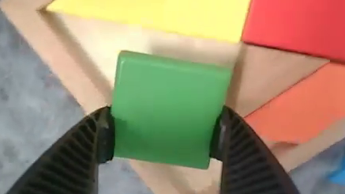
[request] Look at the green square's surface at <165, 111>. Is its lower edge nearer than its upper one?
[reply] No.
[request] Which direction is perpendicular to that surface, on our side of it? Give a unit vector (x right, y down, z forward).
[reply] (0.02, 0.41, -0.91)
